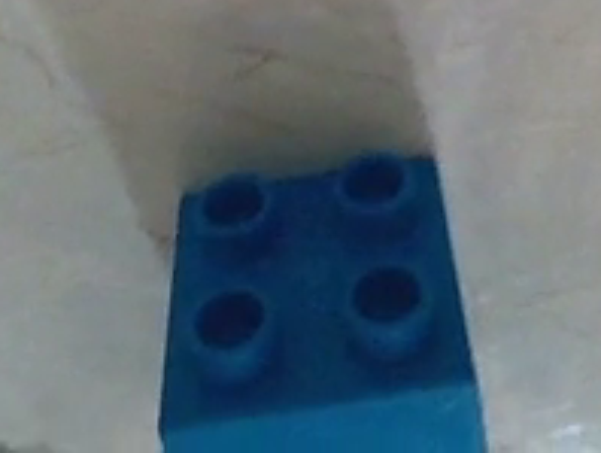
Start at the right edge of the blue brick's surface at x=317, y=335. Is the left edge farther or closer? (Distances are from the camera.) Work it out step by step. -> Normal (right, down, forward): [-0.13, -0.64, -0.76]
Result: farther
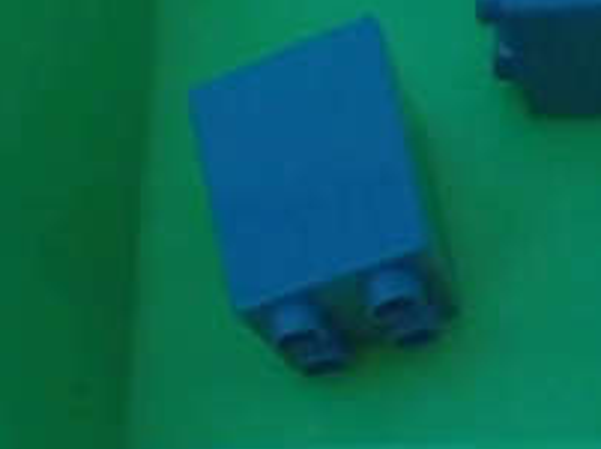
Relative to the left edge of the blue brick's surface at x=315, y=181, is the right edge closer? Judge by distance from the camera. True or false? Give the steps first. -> Normal (right, down, forward): [-0.32, -0.38, -0.87]
Result: true
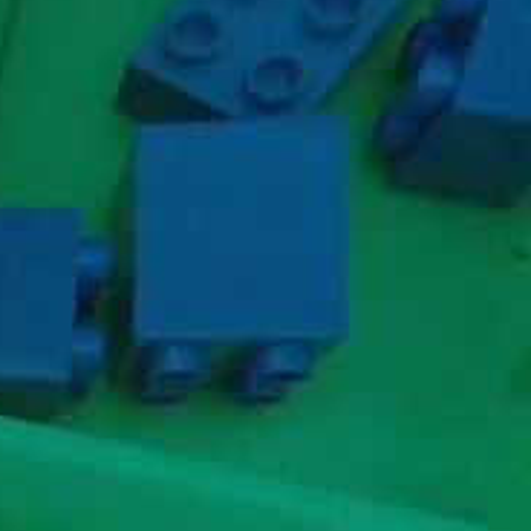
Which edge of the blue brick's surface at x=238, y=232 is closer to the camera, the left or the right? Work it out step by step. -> Normal (right, down, forward): [0.19, -0.32, -0.93]
Result: left
